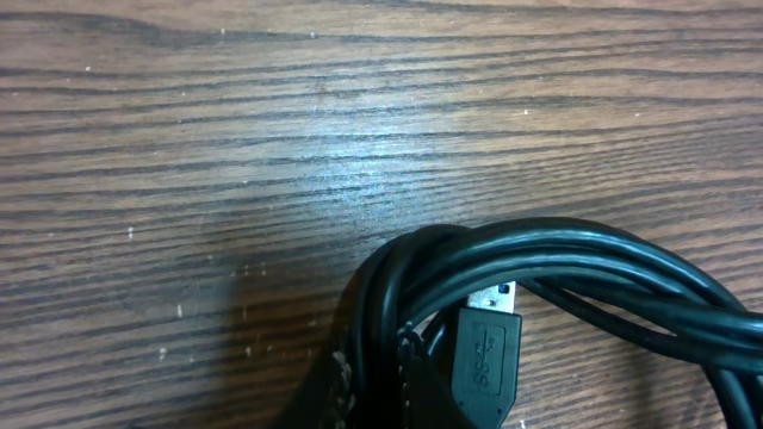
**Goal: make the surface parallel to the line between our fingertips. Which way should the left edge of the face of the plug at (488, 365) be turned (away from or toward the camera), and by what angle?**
Turn it 2° toward the camera

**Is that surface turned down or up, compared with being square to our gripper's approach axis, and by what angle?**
34° up

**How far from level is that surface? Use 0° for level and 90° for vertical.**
13°

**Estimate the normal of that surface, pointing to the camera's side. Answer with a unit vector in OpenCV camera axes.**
x=-0.04, y=-0.14, z=-0.99

